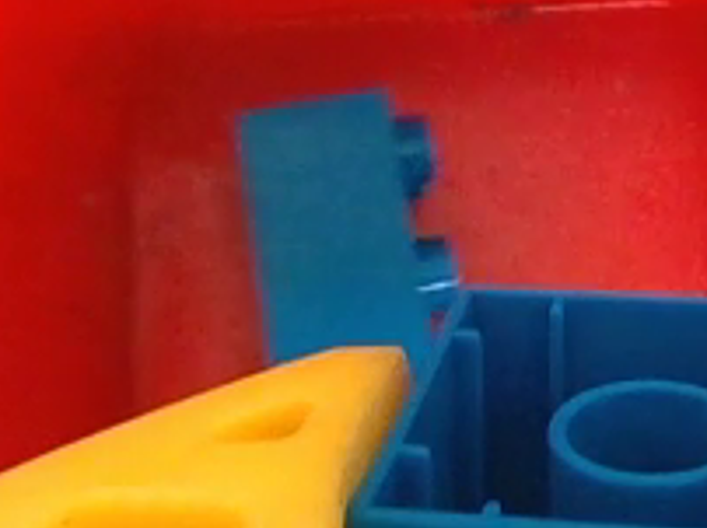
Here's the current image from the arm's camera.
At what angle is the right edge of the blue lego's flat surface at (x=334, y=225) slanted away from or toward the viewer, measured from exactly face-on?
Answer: toward by 2°
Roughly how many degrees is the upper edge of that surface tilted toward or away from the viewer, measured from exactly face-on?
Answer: away by 4°
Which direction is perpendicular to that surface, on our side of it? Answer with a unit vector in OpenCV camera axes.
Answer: (-0.01, -0.04, -1.00)
